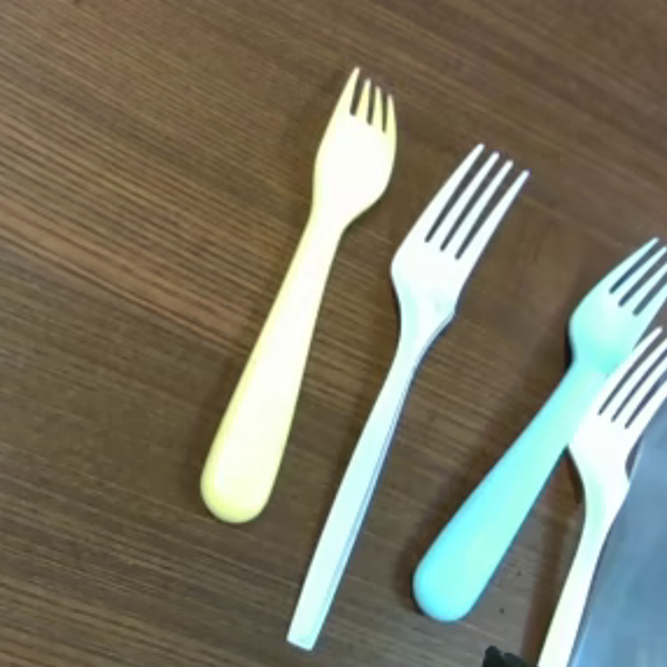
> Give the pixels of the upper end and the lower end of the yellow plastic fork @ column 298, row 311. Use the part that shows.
column 384, row 78 and column 220, row 518
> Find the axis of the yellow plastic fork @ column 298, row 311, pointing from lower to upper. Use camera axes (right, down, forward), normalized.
[0.29, -0.87, 0.41]
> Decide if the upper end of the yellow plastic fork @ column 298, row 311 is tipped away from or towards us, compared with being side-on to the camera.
away
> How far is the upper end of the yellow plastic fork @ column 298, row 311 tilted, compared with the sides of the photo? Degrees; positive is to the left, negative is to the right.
-21
